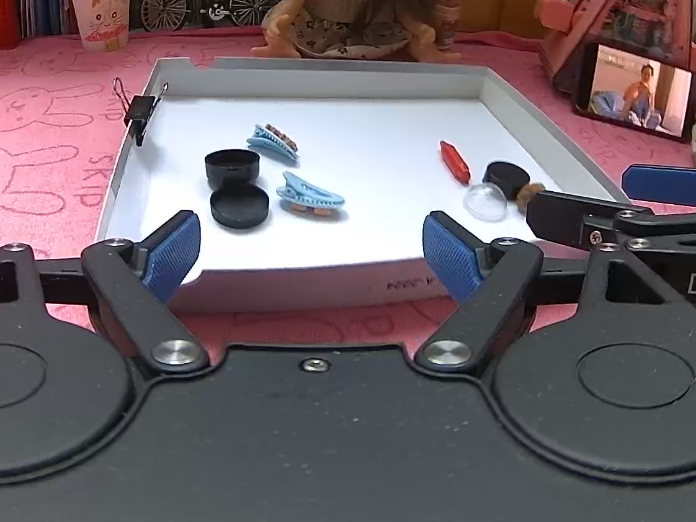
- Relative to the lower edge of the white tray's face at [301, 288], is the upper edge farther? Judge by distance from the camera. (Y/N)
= N
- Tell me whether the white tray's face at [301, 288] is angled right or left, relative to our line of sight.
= right
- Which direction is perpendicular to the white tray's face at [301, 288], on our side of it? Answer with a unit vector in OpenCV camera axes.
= (0.21, 0.75, -0.63)
